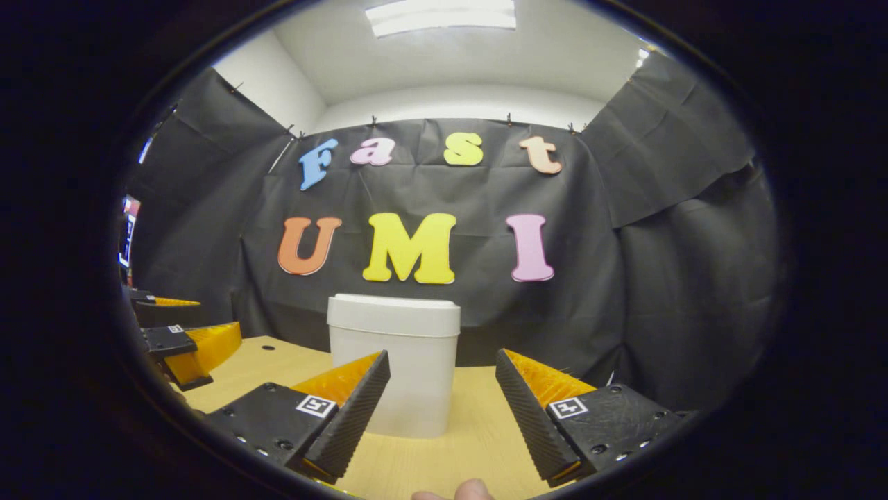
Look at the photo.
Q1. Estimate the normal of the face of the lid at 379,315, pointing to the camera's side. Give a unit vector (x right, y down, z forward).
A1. x=0.09, y=-0.22, z=-0.97

